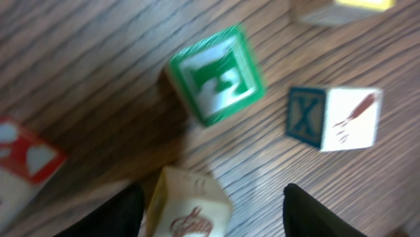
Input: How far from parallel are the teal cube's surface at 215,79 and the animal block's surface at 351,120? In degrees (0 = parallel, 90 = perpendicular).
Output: 2 deg.
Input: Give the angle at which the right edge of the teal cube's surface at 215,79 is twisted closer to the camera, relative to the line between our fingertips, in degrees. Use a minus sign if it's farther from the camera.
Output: -12
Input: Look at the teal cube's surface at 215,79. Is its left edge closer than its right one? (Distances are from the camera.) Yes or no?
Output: Yes.
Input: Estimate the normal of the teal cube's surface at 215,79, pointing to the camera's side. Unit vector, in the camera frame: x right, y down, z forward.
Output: [0.21, 0.19, -0.96]
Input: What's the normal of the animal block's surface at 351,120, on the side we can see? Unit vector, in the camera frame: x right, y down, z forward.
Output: [0.25, 0.18, -0.95]
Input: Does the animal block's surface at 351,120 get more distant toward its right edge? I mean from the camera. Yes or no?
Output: Yes.
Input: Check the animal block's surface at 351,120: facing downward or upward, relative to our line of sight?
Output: Down.
